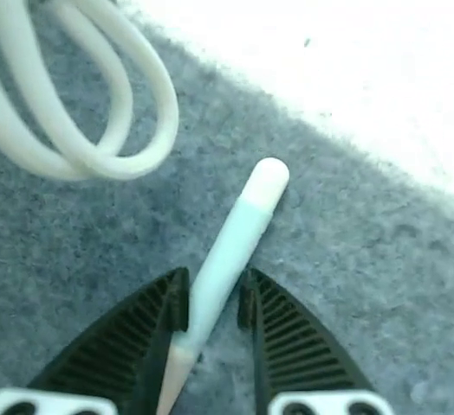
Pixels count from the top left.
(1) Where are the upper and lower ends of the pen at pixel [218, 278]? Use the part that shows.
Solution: [274, 157] and [156, 414]
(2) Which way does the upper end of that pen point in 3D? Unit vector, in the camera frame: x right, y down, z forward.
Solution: x=0.41, y=-0.91, z=-0.06
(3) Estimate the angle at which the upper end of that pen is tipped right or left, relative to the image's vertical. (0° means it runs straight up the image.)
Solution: Right by 25°.
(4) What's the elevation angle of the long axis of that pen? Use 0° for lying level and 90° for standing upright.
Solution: 1°.
